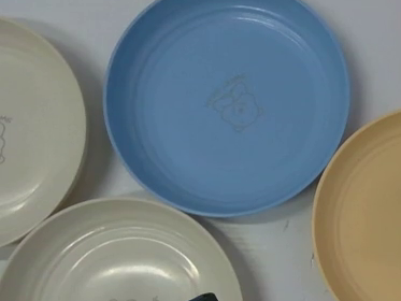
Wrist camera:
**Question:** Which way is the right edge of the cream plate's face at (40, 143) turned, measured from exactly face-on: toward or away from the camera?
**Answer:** toward

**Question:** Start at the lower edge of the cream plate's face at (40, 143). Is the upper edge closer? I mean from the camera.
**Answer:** no

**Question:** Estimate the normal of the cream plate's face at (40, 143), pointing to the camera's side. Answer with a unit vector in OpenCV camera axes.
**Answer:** [-0.36, -0.27, -0.89]

